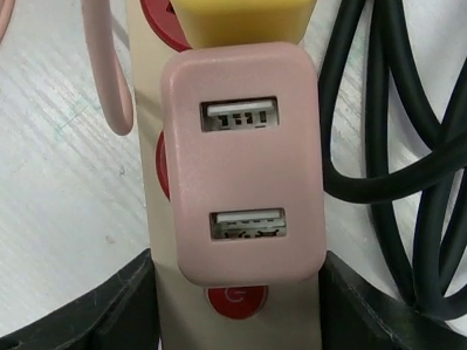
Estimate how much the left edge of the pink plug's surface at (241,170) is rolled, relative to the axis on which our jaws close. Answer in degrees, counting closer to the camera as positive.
-1
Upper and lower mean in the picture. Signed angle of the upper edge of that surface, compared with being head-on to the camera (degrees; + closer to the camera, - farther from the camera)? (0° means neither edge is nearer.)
2
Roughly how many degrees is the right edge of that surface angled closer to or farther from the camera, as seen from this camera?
closer by 1 deg
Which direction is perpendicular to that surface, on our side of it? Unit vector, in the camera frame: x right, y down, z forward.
(-0.04, 0.04, -1.00)
